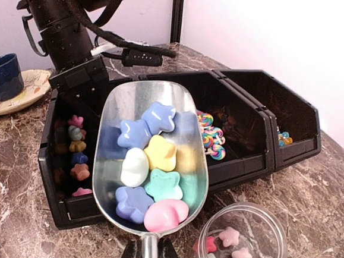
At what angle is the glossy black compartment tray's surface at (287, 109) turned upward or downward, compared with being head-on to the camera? downward by 5 degrees
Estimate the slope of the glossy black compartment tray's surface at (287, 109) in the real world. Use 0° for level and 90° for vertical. 89 degrees
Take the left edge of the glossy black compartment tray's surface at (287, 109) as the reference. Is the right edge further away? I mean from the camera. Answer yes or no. no
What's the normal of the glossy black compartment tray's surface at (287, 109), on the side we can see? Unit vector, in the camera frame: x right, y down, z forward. (-0.93, 0.14, -0.35)
